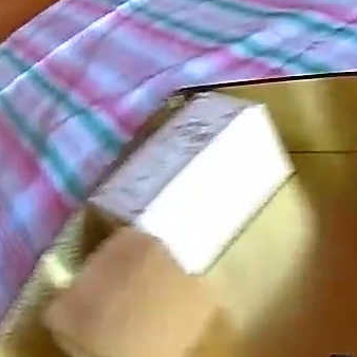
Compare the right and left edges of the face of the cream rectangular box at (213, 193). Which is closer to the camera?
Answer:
the left edge
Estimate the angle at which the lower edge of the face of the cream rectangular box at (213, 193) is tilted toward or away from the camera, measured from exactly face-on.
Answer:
away from the camera by 7 degrees
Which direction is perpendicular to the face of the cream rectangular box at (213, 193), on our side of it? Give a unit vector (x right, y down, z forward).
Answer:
(0.52, 0.08, -0.85)
